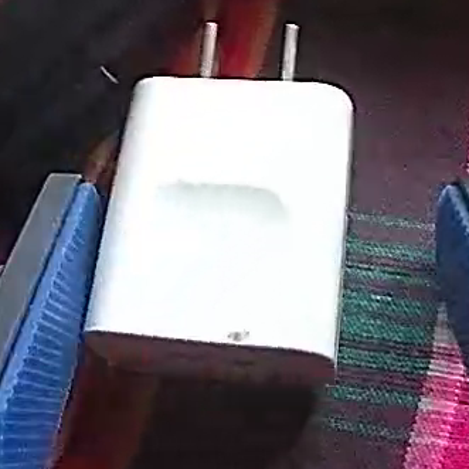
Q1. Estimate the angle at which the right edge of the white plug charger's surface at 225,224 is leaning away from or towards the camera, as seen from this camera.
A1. towards by 4°

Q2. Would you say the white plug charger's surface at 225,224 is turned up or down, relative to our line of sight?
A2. up

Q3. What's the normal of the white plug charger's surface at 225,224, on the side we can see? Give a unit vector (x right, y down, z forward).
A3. x=-0.06, y=-0.40, z=-0.91

